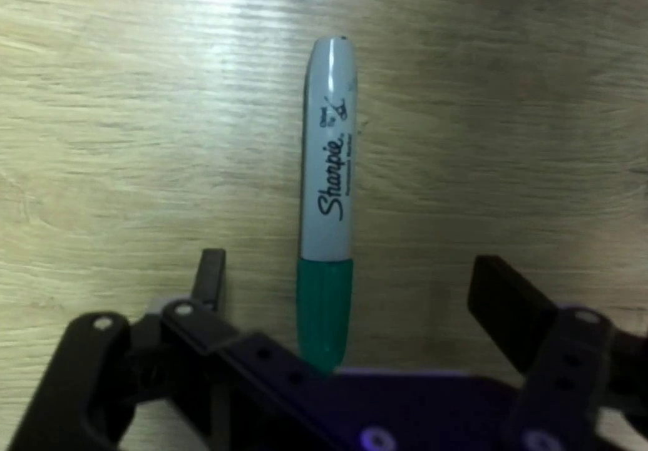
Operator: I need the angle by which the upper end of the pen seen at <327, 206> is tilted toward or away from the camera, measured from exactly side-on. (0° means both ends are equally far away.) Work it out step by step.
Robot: Ends: upper <333, 36>; lower <320, 370>
Axis, lower to upper (right, down, forward): (0.04, -0.99, -0.14)
Result: Toward by 7°
